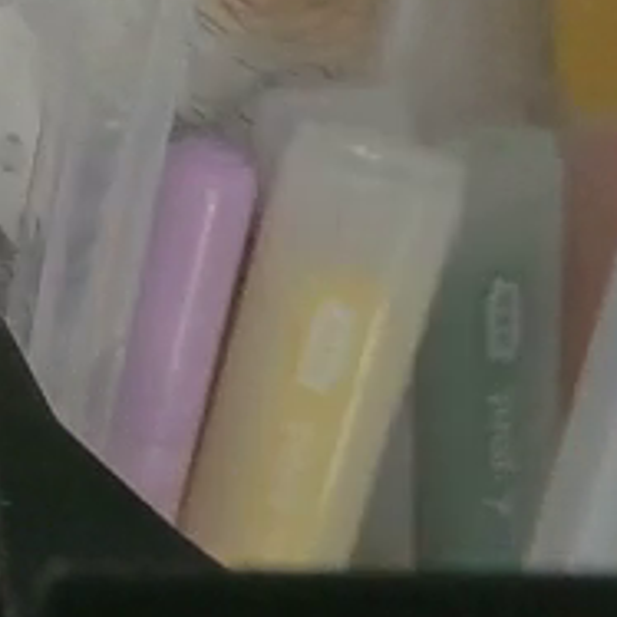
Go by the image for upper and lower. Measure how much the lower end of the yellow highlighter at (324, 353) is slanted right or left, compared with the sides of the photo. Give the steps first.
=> Ends: lower (264, 574); upper (383, 135)
Result: Left by 15°
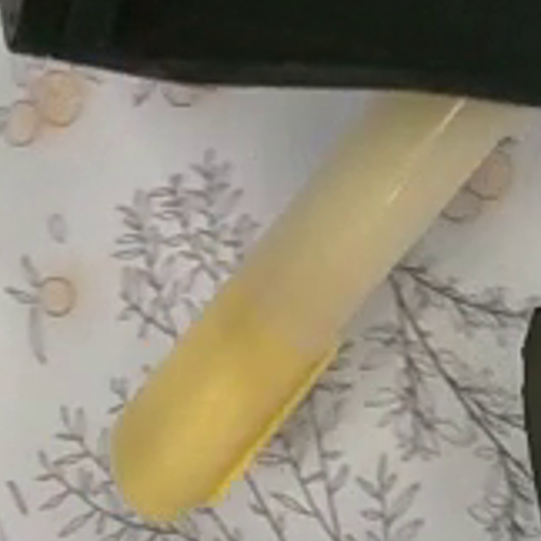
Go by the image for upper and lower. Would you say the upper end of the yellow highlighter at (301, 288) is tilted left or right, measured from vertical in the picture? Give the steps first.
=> Ends: upper (461, 66); lower (139, 513)
Result: Right
